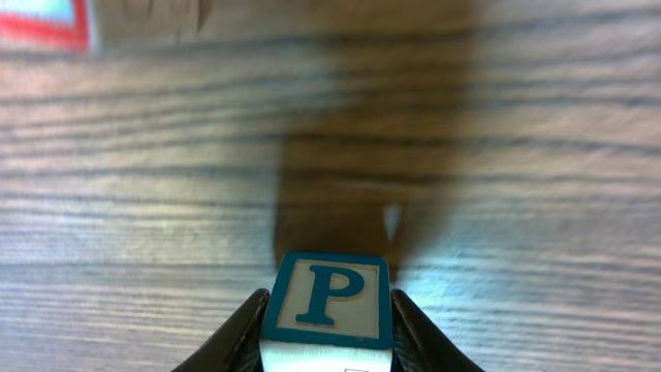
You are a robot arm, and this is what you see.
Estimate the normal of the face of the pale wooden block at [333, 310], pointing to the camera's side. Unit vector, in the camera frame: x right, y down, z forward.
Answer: [0.00, -0.85, -0.53]
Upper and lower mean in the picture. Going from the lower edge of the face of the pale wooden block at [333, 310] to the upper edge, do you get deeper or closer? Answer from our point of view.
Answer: deeper
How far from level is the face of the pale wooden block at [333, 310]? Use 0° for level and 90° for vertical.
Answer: 87 degrees
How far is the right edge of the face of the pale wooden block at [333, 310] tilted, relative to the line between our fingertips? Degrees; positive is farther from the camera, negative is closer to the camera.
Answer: -1
